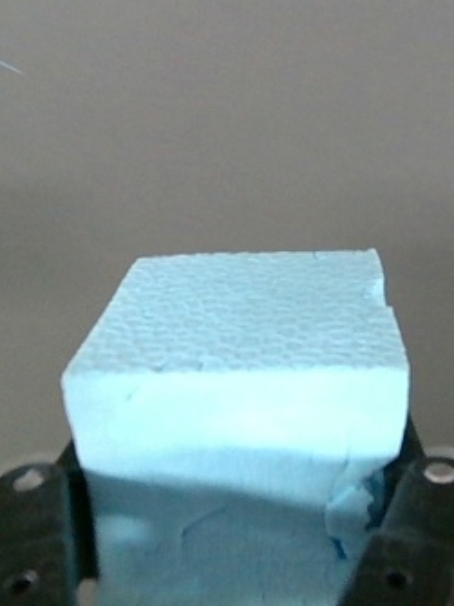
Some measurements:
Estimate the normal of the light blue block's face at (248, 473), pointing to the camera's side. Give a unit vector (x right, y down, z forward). (-0.10, 0.36, -0.93)
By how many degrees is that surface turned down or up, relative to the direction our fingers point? Down by 6°
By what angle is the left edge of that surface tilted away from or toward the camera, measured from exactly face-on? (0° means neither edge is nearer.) Away by 5°
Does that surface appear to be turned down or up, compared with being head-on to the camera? Down
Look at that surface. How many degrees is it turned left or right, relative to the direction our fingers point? 0°
